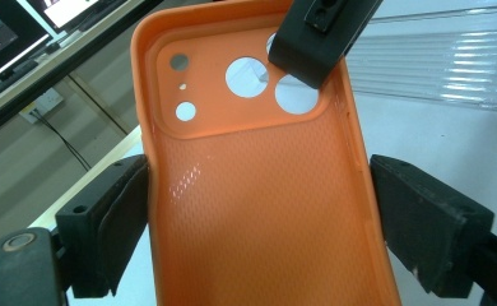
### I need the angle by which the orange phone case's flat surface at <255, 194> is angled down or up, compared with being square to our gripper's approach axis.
Up by 29 degrees

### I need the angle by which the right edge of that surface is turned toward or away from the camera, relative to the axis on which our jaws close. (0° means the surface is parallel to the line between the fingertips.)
Toward the camera by 1 degree

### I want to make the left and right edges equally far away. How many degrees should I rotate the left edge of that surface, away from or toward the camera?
Turn it away from the camera by 4 degrees

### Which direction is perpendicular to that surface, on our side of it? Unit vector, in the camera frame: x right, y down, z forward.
(0.04, -0.20, -0.98)

